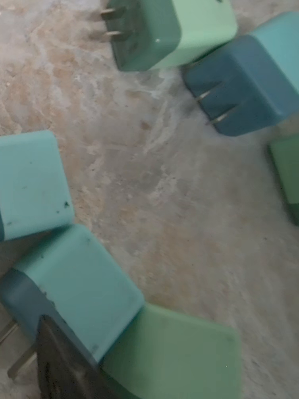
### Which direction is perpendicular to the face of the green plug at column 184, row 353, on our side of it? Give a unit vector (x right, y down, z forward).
[0.62, -0.17, -0.76]

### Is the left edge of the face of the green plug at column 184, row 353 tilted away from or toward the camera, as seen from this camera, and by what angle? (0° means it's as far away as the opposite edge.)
Toward by 42°.

